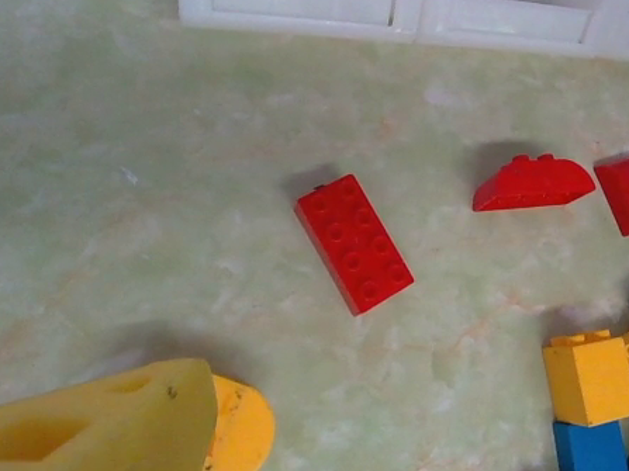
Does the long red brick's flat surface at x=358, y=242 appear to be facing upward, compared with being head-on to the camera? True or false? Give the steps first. Normal (right, down, forward): [0.09, -0.17, -0.98]
Result: true
